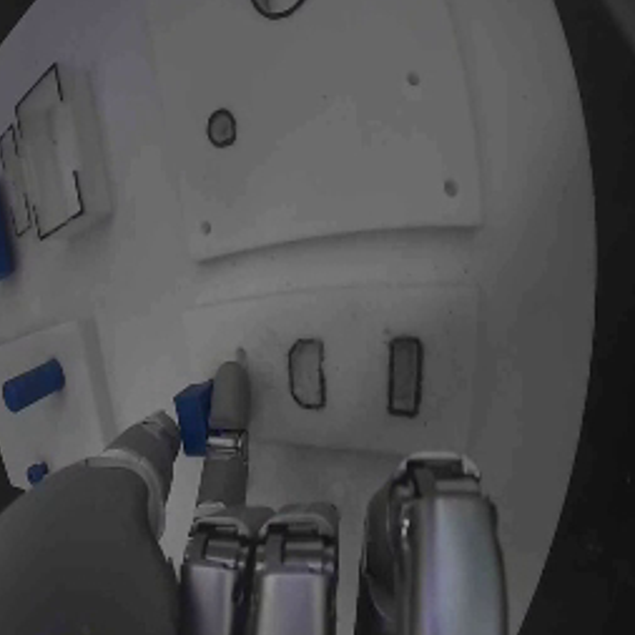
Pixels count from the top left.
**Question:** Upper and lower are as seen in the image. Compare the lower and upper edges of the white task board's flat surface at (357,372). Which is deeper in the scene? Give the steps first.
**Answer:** Normal (right, down, forward): (-0.18, 0.12, -0.98)
Result: lower

